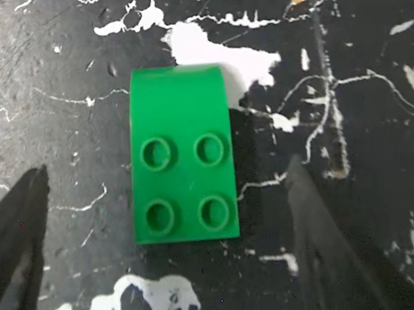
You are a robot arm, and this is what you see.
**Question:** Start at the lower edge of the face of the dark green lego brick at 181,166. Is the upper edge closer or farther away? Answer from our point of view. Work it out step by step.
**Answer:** Normal (right, down, forward): x=0.06, y=0.17, z=-0.98
Result: closer

